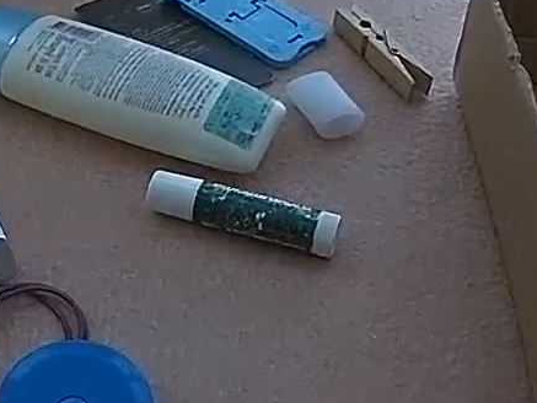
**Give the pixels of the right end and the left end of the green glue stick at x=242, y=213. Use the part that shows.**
x=337, y=240 and x=147, y=187

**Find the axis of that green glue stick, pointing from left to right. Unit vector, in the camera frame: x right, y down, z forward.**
x=0.95, y=0.26, z=-0.16

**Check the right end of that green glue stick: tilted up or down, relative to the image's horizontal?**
Down.

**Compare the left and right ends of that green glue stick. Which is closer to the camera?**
Right.

